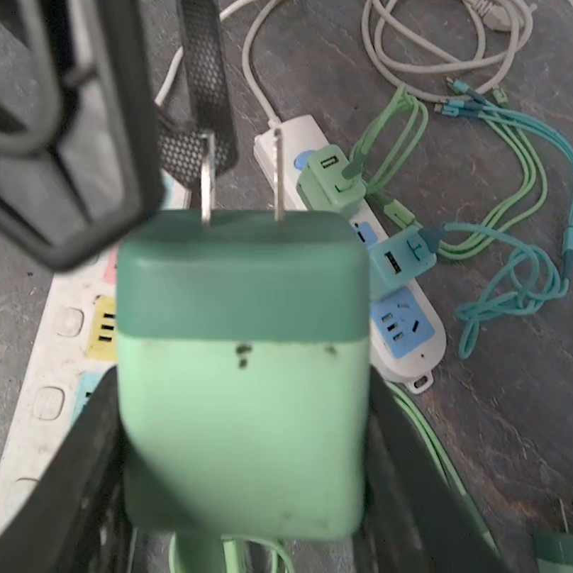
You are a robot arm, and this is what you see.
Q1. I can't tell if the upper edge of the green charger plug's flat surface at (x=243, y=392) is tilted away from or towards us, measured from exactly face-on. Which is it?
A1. towards

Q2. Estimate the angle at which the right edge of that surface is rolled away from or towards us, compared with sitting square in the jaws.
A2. 4 deg towards

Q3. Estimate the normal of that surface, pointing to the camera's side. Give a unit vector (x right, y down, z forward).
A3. x=0.03, y=0.32, z=-0.95

